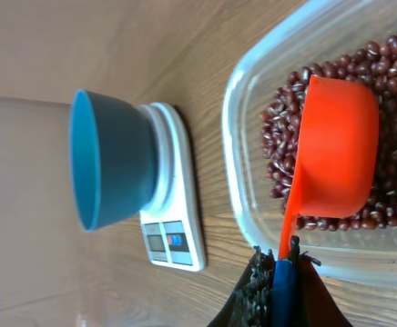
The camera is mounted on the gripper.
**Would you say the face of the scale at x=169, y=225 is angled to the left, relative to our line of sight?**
yes

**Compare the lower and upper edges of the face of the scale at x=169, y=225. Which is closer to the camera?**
upper

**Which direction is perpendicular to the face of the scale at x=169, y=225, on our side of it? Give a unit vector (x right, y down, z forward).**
(-0.87, 0.13, -0.49)

